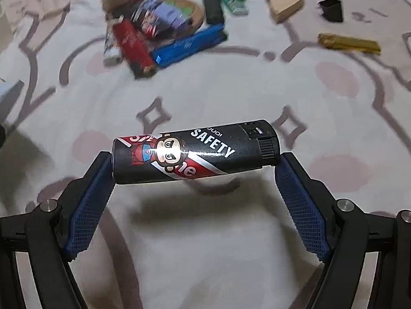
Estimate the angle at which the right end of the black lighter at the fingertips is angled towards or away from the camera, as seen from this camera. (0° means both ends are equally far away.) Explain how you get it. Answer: Ends: right (278, 139); left (110, 165)
Axis, left to right (right, down, forward): [0.99, -0.16, 0.06]
Result: 1° away
